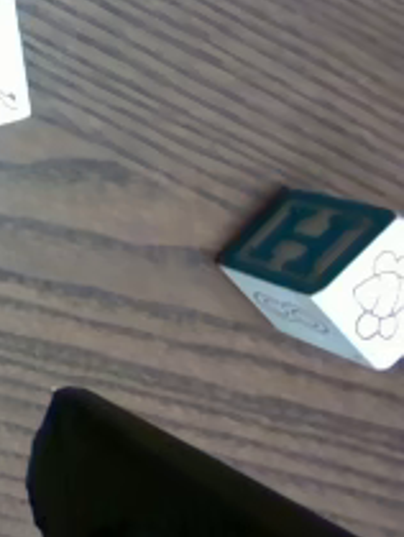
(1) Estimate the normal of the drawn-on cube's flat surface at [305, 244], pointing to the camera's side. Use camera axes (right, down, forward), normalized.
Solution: [-0.38, -0.62, -0.68]
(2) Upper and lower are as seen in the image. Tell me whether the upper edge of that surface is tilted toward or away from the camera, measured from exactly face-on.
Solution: Away.
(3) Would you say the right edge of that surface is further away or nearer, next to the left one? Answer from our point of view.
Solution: Nearer.
